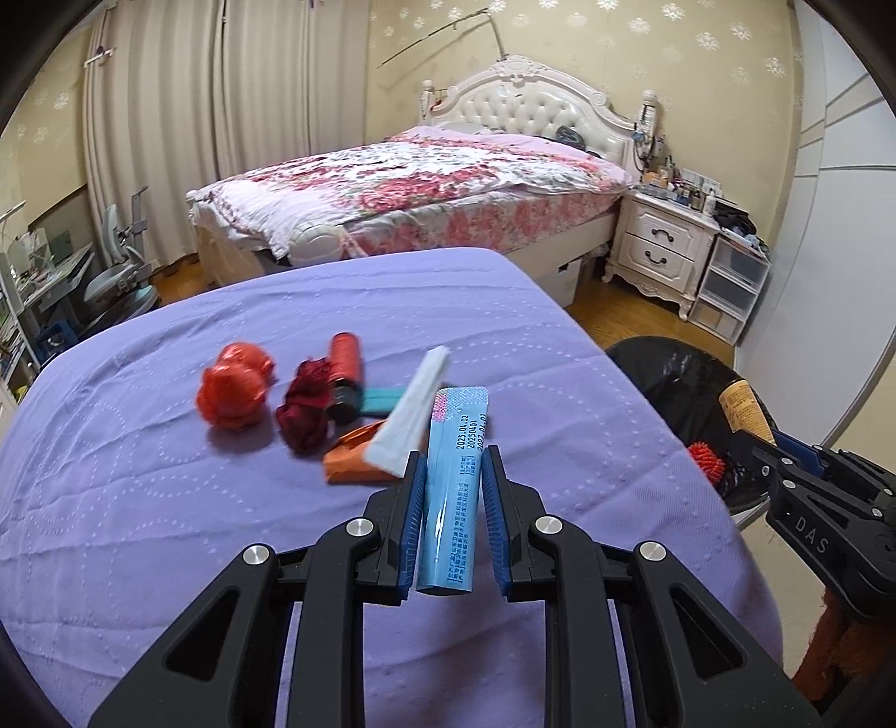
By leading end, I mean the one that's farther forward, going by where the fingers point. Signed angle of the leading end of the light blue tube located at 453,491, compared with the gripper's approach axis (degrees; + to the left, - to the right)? -6
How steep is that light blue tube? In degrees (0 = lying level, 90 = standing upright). 1 deg.
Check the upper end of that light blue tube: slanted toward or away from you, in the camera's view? Away from me.
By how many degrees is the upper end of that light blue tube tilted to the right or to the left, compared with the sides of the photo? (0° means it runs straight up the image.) To the right by 6 deg.
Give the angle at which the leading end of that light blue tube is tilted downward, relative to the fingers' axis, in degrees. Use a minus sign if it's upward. -27
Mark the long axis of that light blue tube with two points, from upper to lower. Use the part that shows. 463,385 and 442,595
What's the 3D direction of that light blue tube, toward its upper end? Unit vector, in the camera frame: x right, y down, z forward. x=0.10, y=-0.64, z=0.76
